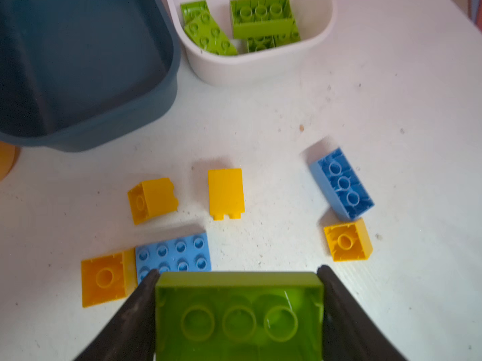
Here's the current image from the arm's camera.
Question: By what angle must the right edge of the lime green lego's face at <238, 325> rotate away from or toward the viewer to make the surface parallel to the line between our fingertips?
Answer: turn it toward the viewer by 1°

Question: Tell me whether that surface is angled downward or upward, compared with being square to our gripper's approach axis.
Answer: up

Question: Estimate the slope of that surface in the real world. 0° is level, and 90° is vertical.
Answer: 8°

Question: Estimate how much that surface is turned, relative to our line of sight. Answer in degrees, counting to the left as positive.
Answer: -4

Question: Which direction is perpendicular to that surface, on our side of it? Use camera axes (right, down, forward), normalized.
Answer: (0.07, -0.02, -1.00)

